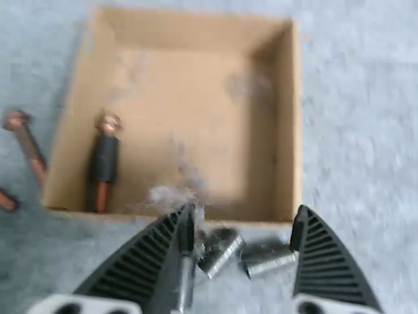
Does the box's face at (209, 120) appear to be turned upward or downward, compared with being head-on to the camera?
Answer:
upward
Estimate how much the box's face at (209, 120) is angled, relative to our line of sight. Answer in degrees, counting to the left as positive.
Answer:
-1
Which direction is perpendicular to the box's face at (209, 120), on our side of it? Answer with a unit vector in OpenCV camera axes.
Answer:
[0.02, -0.33, -0.94]
